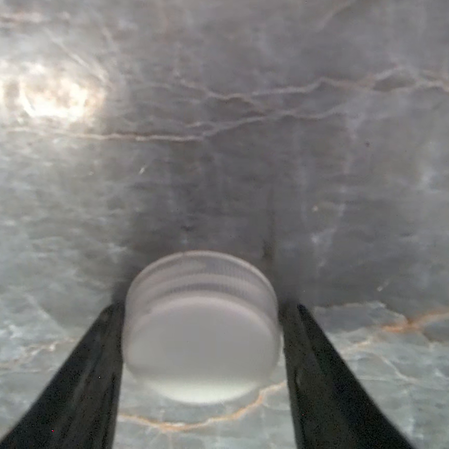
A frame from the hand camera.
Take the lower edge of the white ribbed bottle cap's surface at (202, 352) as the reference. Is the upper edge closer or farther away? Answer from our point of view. closer
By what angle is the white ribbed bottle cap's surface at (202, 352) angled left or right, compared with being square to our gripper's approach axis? 1° right
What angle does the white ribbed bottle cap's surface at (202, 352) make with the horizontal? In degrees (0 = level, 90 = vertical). 9°
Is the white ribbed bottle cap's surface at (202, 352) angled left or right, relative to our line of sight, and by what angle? 1° right
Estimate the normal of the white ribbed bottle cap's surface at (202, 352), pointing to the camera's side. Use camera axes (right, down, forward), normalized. x=0.07, y=0.53, z=-0.84
